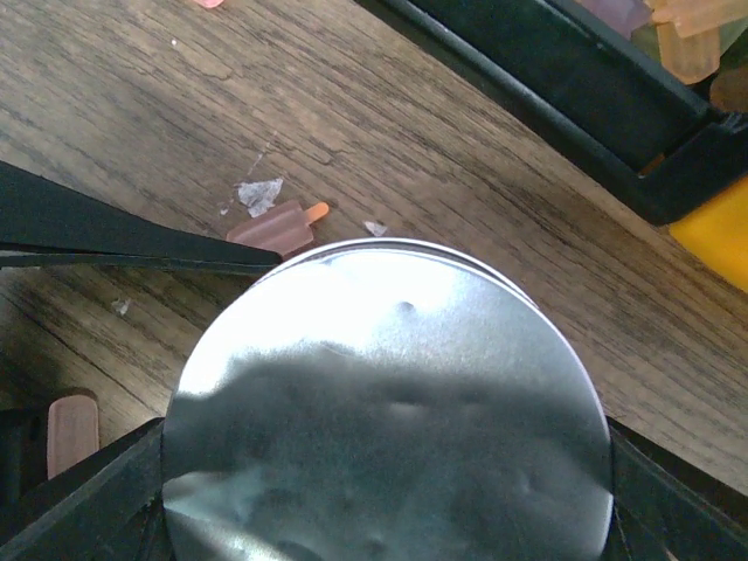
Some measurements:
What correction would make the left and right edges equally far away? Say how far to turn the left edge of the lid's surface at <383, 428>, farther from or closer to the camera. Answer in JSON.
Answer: {"turn": "closer", "degrees": 3}
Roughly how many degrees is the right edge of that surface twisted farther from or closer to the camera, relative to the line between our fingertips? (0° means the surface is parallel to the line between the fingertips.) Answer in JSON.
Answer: {"direction": "closer", "degrees": 3}
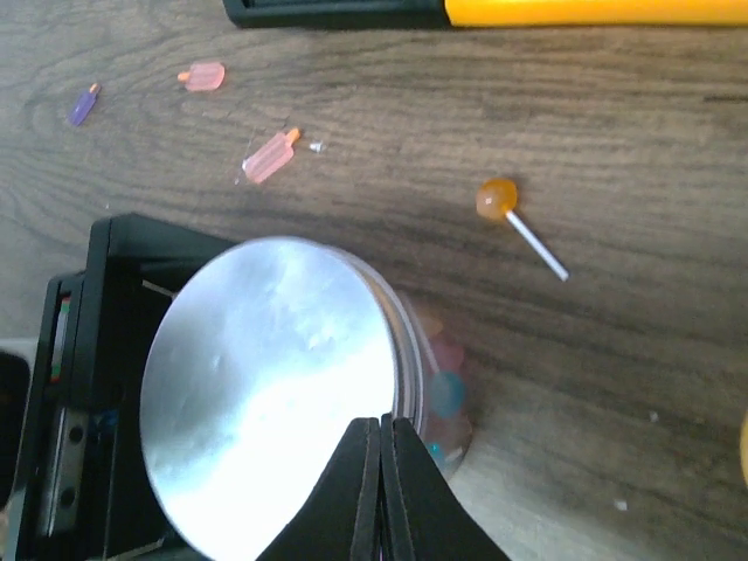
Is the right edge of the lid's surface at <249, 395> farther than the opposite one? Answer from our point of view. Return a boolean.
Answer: false
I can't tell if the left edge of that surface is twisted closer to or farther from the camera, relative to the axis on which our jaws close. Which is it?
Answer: farther
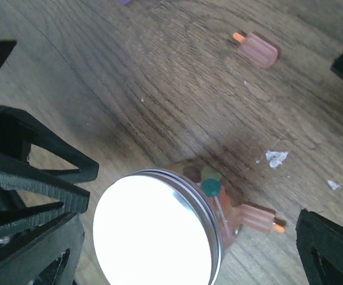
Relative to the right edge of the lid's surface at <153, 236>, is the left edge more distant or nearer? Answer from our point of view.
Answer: more distant
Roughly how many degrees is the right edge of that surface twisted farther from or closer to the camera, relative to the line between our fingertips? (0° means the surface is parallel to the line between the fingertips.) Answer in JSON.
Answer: {"direction": "closer", "degrees": 25}
